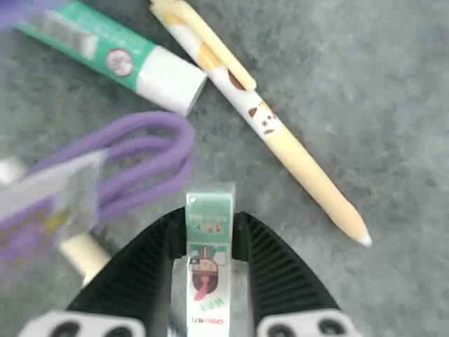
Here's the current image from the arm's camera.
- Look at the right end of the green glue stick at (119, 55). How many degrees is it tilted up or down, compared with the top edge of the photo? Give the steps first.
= Ends: right (198, 98); left (22, 3)
Result: Down by 28°.
